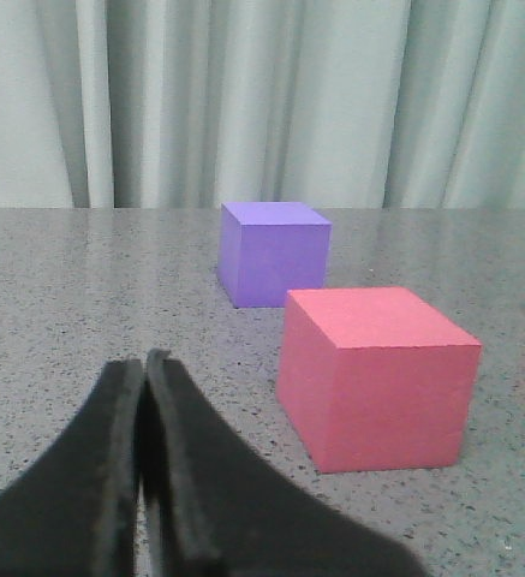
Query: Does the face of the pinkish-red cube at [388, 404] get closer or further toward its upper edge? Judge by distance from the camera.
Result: closer
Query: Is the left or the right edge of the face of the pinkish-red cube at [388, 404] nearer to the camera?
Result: left
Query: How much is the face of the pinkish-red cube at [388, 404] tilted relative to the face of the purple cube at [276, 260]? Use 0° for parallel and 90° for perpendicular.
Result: 0 deg
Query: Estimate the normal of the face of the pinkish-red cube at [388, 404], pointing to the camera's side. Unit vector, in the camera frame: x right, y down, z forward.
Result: (0.26, 0.38, -0.89)
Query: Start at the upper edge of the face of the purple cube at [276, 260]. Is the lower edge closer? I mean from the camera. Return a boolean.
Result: false
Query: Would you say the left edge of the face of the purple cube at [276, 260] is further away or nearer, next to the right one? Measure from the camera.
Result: nearer
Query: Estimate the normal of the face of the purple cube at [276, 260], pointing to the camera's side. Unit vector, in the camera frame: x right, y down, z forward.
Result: (0.25, 0.38, -0.89)
